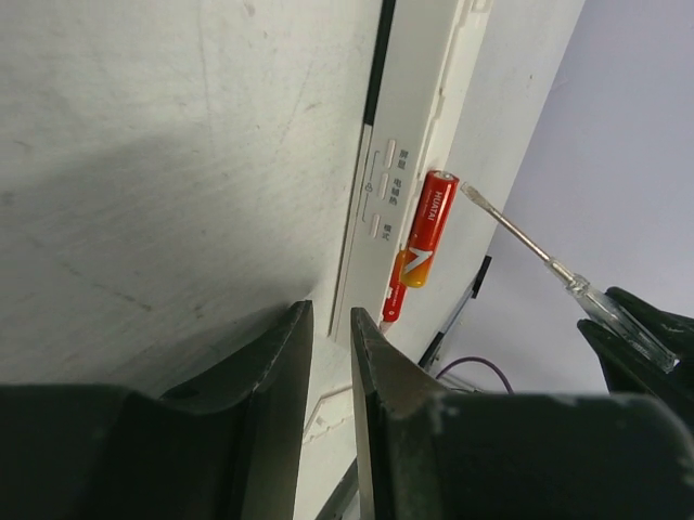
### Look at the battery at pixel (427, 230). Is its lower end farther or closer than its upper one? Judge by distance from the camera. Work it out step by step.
Ends: lower (410, 287); upper (445, 171)
Axis, upper to lower (right, down, forward): [-0.17, 0.85, 0.50]
Result: farther

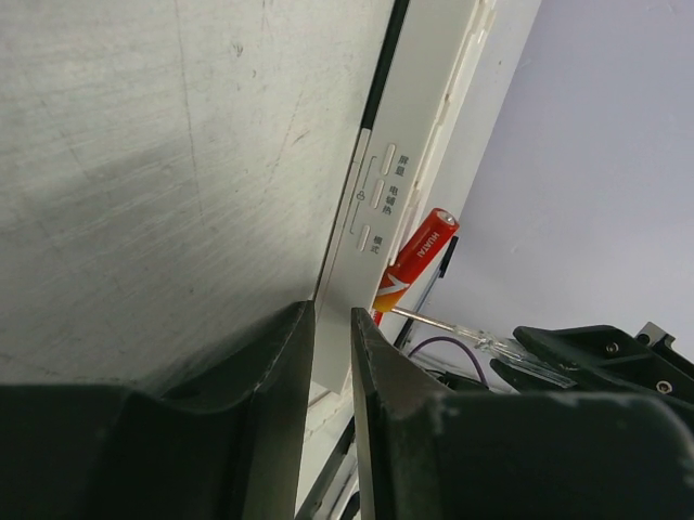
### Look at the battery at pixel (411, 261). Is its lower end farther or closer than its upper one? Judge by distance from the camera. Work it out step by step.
Ends: lower (375, 309); upper (448, 212)
Axis, upper to lower (right, down, forward): [-0.46, 0.72, 0.52]
Result: farther

